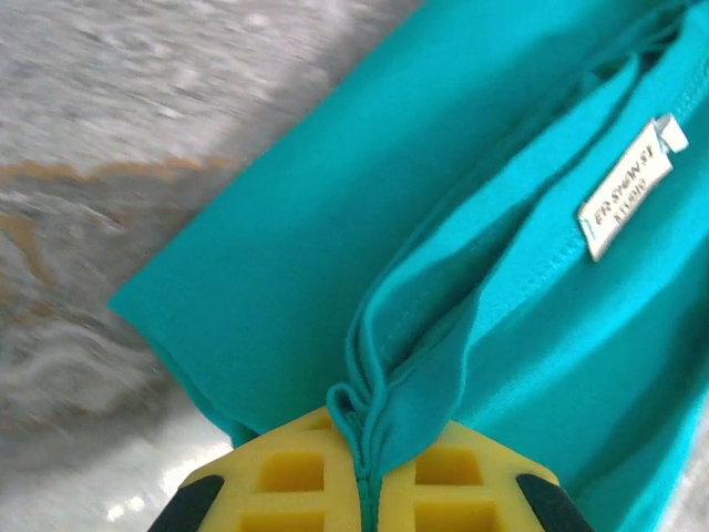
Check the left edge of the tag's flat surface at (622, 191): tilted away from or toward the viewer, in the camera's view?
toward the viewer
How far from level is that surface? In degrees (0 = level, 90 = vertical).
1 deg
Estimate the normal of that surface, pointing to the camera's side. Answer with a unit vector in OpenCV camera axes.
(0.44, 0.11, -0.89)
